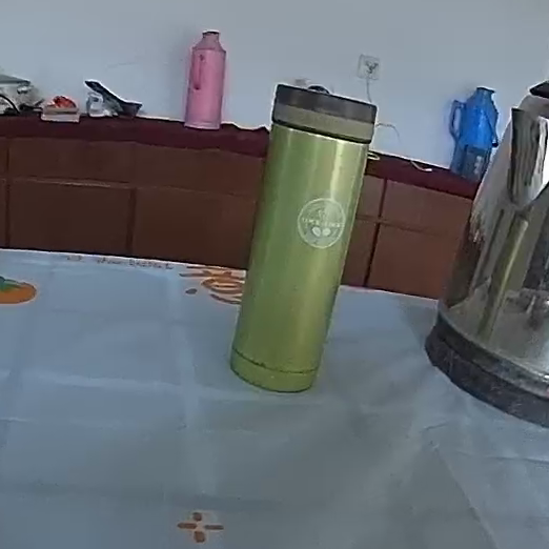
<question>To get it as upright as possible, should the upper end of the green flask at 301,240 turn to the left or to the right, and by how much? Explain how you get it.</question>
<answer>Ends: upper 326,91; lower 270,389
Axis, lower to upper (right, down, forward): (0.19, -0.95, -0.25)
Up: (0.18, -0.94, -0.30)
Result: 0°</answer>
